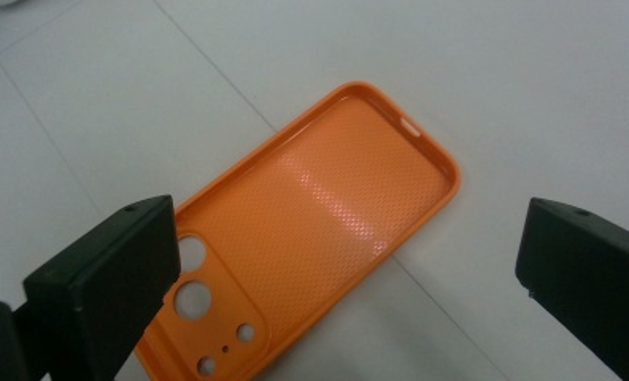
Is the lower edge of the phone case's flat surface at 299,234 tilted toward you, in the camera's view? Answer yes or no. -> yes
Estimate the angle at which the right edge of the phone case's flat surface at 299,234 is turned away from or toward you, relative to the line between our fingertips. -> 3 degrees toward
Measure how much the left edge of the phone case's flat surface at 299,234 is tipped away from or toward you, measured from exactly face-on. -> 5 degrees away
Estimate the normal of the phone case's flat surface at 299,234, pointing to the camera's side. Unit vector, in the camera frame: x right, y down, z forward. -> [-0.04, -0.30, -0.95]
